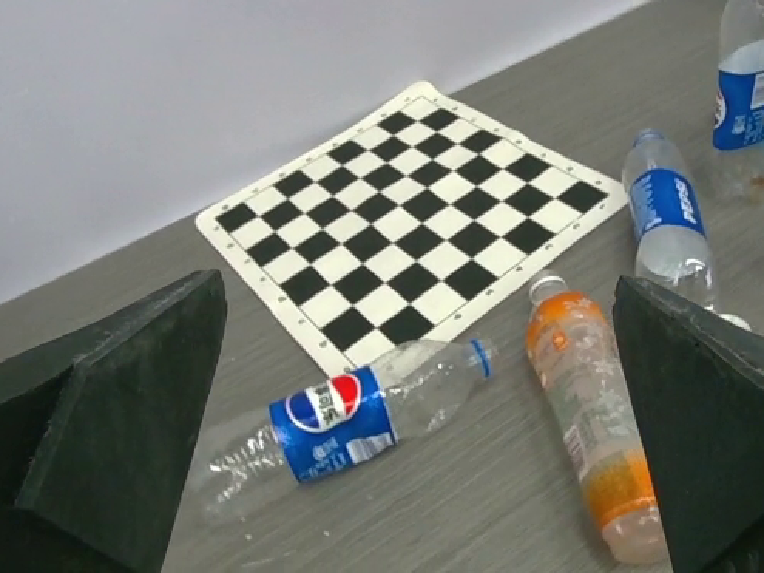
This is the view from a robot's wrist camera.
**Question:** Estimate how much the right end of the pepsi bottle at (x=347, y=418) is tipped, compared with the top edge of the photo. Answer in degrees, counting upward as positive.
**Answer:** 26

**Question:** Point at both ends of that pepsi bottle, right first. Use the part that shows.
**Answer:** (x=493, y=348) and (x=186, y=495)

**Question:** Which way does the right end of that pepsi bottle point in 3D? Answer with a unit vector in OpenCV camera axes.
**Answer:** x=0.91, y=-0.39, z=0.15

